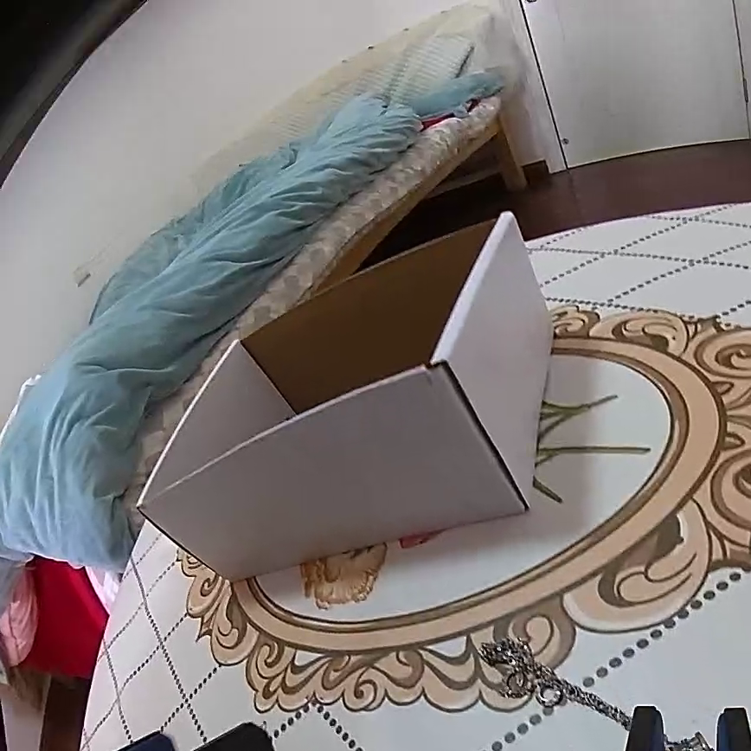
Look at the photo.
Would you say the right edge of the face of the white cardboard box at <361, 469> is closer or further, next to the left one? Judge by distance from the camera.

closer

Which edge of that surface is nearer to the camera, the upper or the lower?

upper

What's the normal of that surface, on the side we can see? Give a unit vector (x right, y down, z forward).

x=-0.27, y=0.63, z=-0.73

